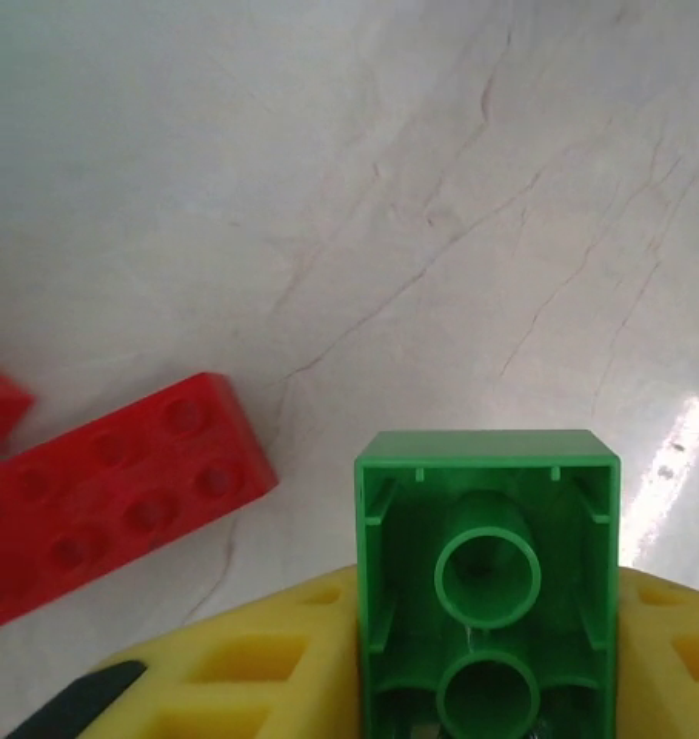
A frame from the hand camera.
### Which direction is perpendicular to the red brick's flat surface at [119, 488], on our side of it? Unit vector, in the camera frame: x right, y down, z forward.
[-0.02, -0.02, -1.00]

